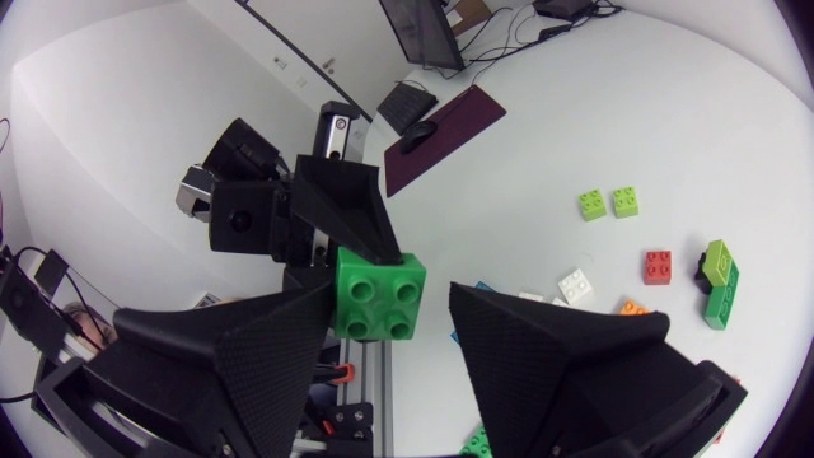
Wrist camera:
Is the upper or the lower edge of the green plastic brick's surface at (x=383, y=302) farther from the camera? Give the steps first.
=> Normal (right, down, forward): (0.13, 0.19, -0.97)
Result: lower
